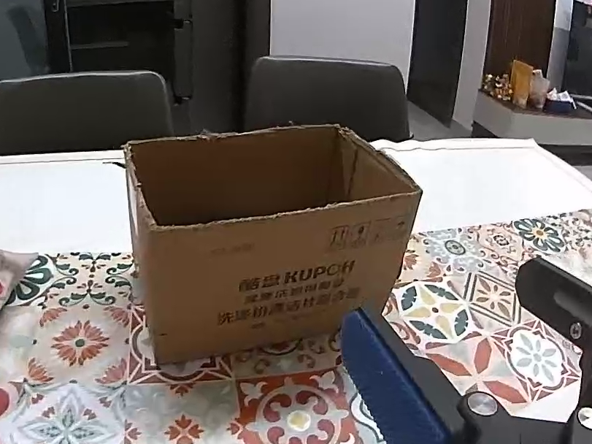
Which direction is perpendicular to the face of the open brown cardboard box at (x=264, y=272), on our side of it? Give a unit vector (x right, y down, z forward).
x=0.40, y=0.55, z=-0.74

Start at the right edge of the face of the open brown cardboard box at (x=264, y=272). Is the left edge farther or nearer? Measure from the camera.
Nearer.

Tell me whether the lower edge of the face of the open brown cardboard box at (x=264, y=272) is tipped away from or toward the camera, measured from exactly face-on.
Away from the camera.

